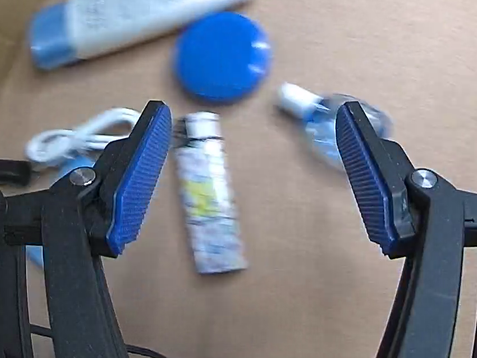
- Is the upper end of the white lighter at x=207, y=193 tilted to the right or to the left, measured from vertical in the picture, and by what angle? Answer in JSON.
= {"direction": "left", "degrees": 9}
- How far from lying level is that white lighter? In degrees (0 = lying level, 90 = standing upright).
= 1°
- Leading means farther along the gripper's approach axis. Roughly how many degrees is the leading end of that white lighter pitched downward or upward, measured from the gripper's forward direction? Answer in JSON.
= {"direction": "up", "degrees": 43}
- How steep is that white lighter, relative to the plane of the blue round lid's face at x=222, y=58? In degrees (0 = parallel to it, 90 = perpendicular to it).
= 3°
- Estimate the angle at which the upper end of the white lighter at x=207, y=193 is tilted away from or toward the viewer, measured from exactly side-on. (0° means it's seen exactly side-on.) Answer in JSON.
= {"direction": "away", "degrees": 4}
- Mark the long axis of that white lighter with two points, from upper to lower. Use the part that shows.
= x=194, y=112 and x=221, y=273
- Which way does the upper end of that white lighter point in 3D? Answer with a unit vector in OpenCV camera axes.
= [-0.17, -0.98, 0.10]
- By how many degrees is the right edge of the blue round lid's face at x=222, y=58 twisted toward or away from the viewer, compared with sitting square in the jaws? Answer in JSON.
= {"direction": "toward", "degrees": 7}
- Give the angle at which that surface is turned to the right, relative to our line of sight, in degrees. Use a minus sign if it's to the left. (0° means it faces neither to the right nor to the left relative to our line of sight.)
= -12
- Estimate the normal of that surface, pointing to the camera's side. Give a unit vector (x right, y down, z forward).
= [-0.16, -0.01, -0.99]
